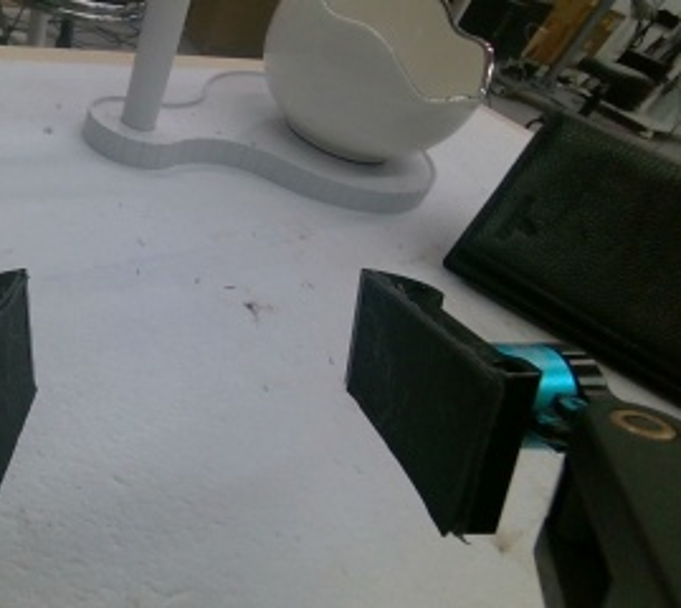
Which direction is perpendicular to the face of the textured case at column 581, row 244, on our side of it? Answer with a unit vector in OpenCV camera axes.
x=-0.22, y=0.16, z=-0.96
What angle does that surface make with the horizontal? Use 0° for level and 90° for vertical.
72 degrees
